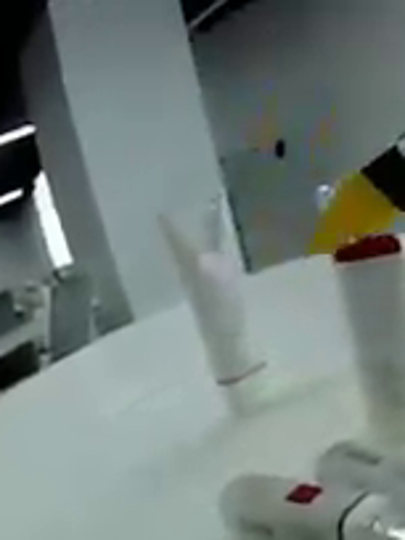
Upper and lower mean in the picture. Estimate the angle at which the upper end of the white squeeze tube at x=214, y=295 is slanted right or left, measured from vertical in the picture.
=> 16° left
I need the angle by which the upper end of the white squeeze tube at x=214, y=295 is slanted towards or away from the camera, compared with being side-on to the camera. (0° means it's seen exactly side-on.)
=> 7° towards the camera
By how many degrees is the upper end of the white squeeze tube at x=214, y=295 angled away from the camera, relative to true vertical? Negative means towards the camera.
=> 1
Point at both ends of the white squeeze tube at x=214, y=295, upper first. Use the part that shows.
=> x=190, y=206 and x=241, y=385
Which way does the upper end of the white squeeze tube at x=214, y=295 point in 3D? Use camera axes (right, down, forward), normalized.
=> [-0.29, -0.96, -0.06]
